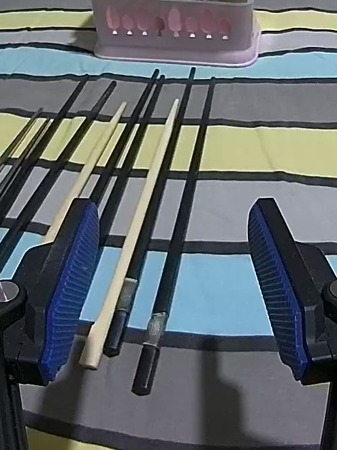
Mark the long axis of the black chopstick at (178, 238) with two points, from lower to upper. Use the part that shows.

(139, 395) and (213, 78)

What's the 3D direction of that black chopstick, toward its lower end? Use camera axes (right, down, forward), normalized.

[-0.20, 0.77, -0.61]

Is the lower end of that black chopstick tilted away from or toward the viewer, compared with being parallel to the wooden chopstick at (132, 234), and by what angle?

0°

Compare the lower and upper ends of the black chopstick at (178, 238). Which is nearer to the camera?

the lower end

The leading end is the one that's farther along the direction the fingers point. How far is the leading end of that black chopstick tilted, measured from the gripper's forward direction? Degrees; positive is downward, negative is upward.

-20

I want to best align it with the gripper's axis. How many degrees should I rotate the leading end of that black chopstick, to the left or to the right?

turn it to the left by 12°

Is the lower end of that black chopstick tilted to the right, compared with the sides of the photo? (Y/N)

N

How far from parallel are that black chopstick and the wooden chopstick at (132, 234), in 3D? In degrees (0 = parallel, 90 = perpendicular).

0°

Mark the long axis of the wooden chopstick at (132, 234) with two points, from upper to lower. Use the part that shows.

(177, 98) and (88, 368)

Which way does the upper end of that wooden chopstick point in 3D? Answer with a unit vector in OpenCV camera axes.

[0.20, -0.77, 0.61]

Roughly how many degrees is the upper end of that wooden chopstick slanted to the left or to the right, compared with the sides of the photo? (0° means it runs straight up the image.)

to the right by 18°

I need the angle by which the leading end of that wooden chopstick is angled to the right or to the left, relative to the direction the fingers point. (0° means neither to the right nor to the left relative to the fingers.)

to the right by 12°

